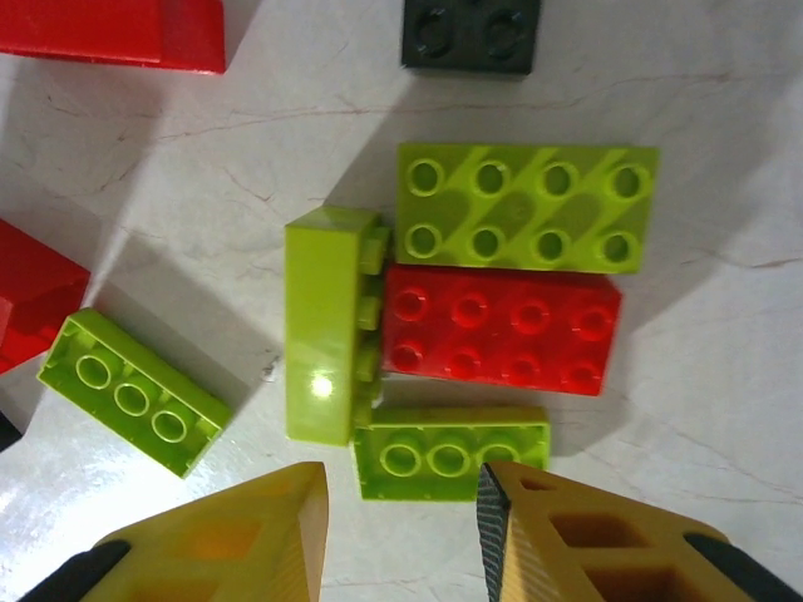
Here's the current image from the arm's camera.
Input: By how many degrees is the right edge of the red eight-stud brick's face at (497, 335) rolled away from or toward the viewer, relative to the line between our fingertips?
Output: 8 degrees toward the viewer
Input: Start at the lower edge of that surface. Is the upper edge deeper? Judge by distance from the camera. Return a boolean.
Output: False
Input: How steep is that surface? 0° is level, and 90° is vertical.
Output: 4 degrees
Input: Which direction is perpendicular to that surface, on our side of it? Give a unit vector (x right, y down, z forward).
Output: [-0.13, 0.27, -0.95]
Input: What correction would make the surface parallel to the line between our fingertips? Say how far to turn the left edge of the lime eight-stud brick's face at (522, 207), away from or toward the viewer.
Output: Turn it 8 degrees toward the viewer
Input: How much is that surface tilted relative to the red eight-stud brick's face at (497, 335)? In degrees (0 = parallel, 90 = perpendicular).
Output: 0 degrees
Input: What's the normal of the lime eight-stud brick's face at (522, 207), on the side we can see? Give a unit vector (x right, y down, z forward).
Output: [-0.14, 0.27, -0.95]
